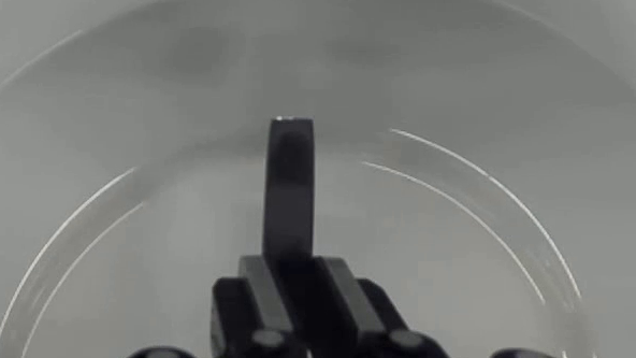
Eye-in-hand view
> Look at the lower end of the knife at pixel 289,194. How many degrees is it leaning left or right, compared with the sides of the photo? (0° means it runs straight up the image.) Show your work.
Ends: lower 287,271; upper 292,118
Result: left by 2°
